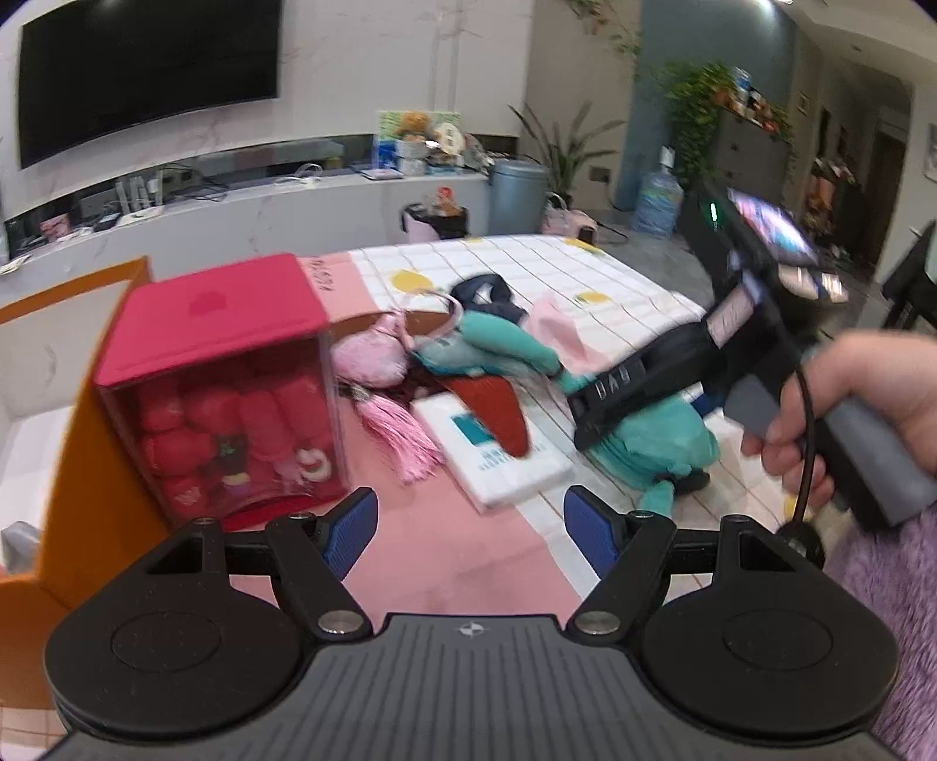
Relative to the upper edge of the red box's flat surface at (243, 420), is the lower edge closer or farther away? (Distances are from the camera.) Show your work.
Normal (right, down, forward): x=0.47, y=0.42, z=-0.77
Result: Farther away.
